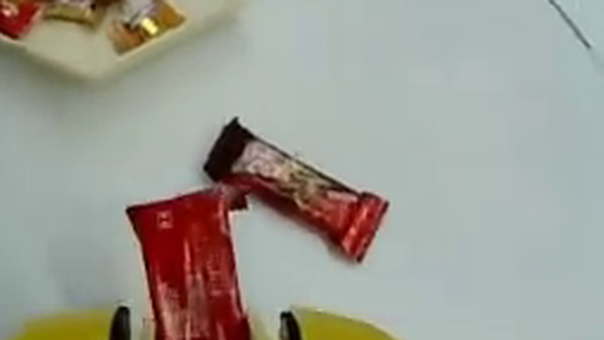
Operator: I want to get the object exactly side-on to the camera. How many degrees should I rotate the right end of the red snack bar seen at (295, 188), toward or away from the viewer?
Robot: Turn it 2° toward the viewer.
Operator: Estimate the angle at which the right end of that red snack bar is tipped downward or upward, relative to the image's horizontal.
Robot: 28° downward.
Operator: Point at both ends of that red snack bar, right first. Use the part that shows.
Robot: (376, 231) and (214, 144)
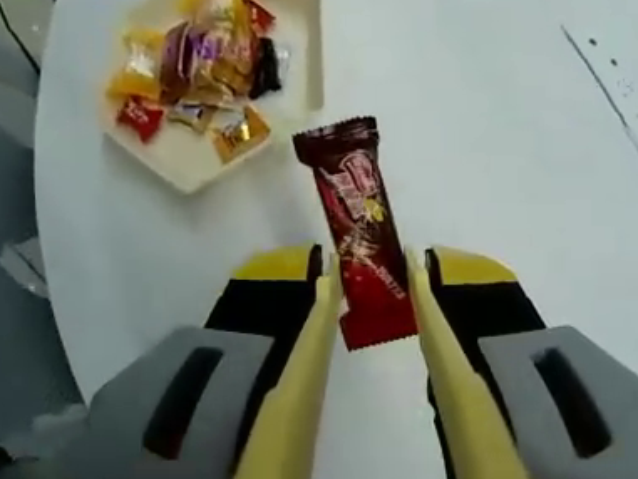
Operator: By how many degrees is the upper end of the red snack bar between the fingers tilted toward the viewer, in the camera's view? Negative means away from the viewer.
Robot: -8
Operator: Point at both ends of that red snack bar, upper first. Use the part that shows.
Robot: (338, 122) and (389, 342)
